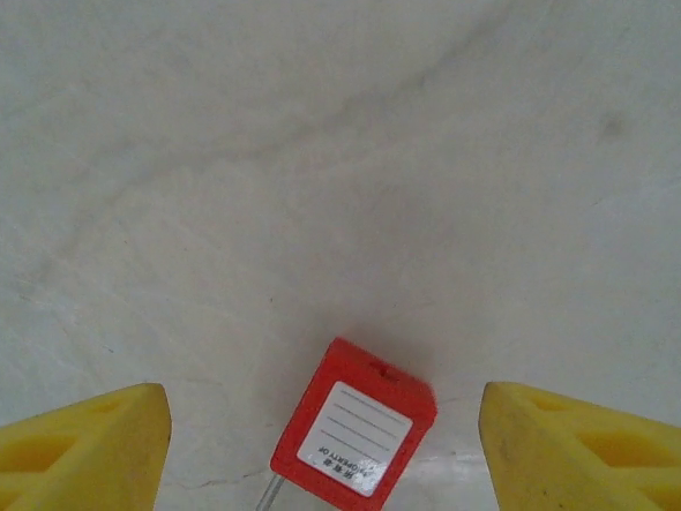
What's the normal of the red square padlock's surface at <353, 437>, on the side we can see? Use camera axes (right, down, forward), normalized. (-0.10, 0.12, -0.99)
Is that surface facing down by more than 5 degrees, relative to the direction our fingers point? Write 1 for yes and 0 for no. 0
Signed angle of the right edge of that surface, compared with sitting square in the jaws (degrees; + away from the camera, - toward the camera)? -8
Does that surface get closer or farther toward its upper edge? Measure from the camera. closer
